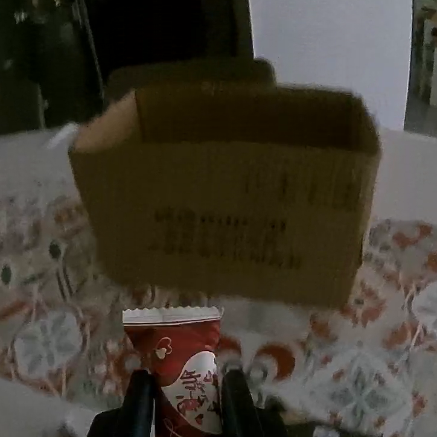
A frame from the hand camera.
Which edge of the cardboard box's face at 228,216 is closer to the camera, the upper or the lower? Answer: the upper edge
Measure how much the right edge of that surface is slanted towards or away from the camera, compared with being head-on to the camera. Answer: 15° towards the camera
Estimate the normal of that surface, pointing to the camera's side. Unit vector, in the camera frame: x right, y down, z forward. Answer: x=-0.23, y=0.60, z=-0.77
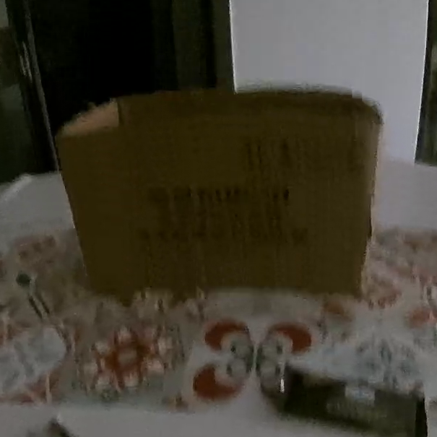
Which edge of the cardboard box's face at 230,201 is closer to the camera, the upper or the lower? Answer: the upper edge
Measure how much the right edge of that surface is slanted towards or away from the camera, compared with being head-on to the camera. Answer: 8° towards the camera
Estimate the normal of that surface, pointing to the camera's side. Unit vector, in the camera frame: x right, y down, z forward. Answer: x=-0.15, y=0.43, z=-0.89
